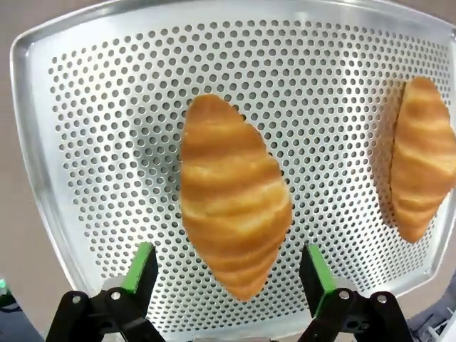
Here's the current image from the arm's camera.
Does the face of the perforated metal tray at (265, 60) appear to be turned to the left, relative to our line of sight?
No

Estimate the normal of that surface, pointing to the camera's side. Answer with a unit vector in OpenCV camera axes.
x=0.12, y=0.28, z=-0.95

